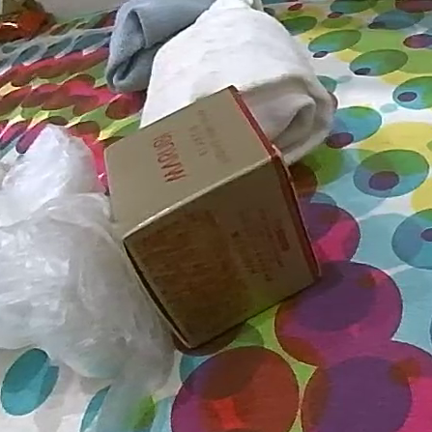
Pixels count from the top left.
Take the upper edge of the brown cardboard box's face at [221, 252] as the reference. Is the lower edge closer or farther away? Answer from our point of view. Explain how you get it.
Normal (right, down, forward): (0.17, 0.53, -0.83)
Result: farther away
